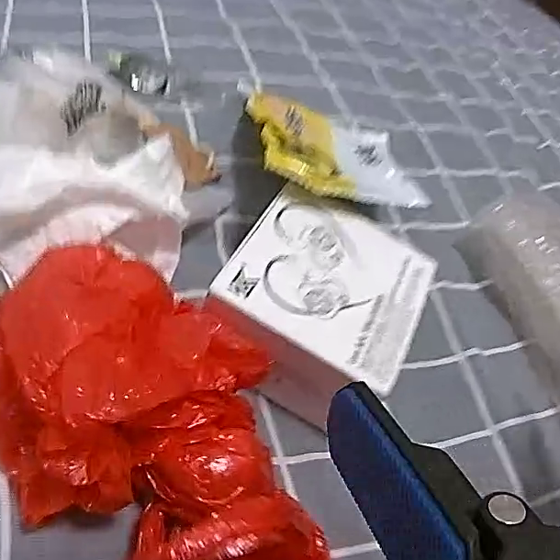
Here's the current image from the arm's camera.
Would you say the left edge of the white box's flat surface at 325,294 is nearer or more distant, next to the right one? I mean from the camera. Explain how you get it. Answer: Normal (right, down, forward): x=0.30, y=-0.58, z=-0.76
Result: Nearer
